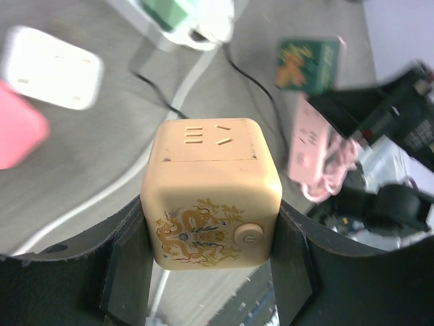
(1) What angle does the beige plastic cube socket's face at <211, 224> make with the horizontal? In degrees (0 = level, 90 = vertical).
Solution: 40°
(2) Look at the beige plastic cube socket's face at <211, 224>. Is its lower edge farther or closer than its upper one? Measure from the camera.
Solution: Farther
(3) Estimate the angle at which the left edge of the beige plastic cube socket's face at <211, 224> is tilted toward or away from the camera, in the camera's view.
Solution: Toward by 3°
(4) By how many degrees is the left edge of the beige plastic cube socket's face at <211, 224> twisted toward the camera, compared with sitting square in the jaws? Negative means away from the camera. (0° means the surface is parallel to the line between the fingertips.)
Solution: 3
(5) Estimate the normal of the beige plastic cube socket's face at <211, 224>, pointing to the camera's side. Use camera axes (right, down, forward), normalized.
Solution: x=0.06, y=0.53, z=-0.84
